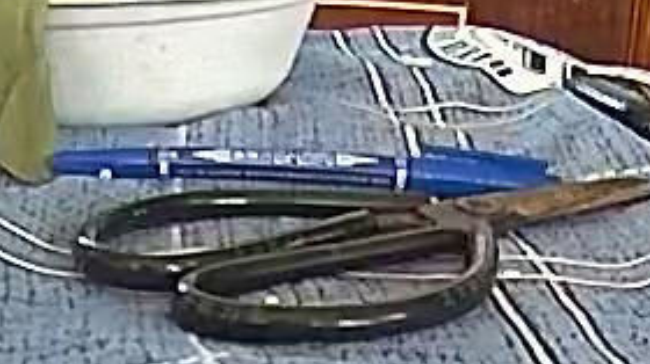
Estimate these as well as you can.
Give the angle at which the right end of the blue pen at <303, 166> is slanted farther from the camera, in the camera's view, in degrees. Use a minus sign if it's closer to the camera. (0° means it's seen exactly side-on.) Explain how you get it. Ends: right <555, 184>; left <49, 168>
Axis, left to right (right, down, forward): x=0.99, y=0.03, z=0.14
Result: 8
